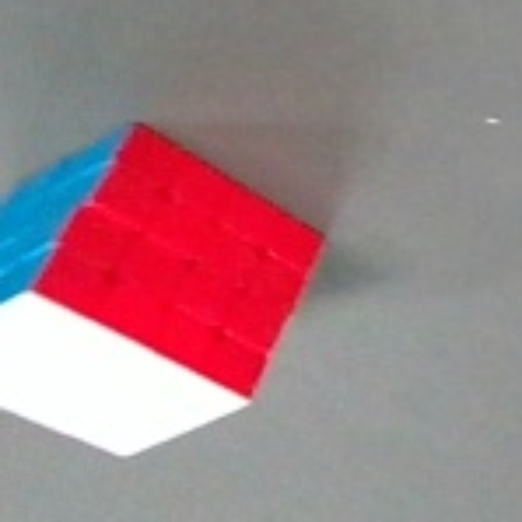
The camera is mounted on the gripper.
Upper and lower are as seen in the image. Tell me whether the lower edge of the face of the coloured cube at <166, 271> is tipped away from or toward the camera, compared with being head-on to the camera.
toward the camera
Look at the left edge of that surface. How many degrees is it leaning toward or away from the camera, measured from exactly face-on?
toward the camera by 30 deg
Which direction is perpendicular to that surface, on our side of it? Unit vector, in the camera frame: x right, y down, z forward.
[0.51, -0.31, -0.80]
